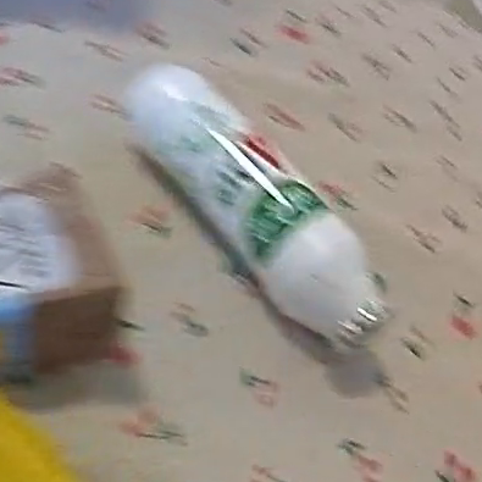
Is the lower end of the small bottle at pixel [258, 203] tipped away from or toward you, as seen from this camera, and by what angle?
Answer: toward by 20°
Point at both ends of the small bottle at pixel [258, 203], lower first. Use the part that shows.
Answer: [365, 342] and [136, 78]
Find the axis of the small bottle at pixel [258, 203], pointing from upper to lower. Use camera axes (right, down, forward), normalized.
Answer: [0.62, 0.72, -0.31]
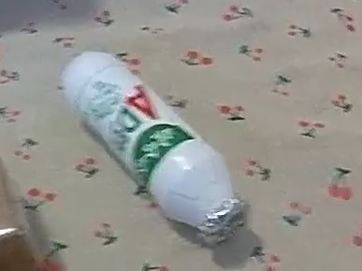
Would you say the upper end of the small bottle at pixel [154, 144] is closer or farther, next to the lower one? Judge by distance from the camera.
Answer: farther
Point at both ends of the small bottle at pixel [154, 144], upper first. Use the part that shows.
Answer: [72, 59] and [230, 234]
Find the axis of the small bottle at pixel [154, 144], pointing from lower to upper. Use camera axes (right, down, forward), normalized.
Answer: [-0.62, -0.64, 0.45]
